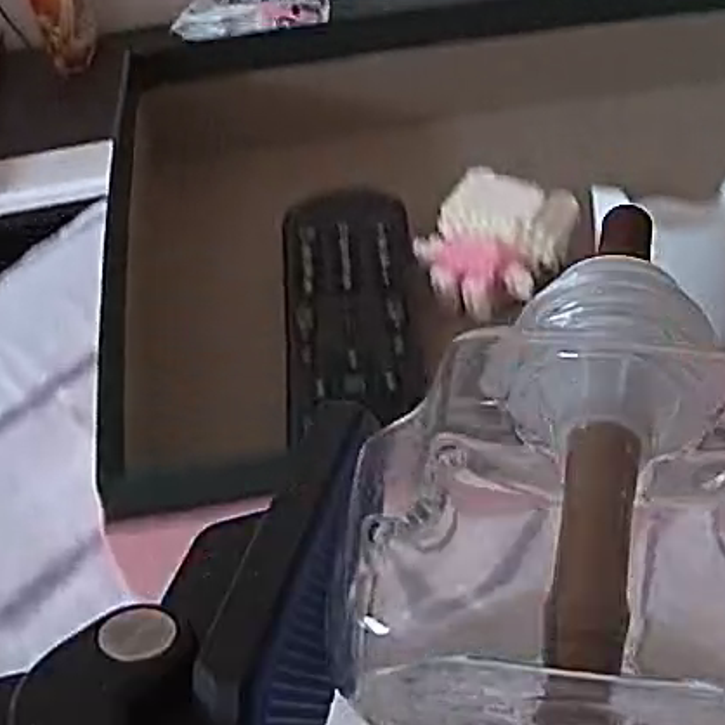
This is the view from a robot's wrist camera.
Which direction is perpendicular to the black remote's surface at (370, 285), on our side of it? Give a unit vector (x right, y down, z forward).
(-0.13, -0.68, -0.72)
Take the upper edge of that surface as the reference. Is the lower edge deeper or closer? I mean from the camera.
Closer
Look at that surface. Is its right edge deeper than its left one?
Nope
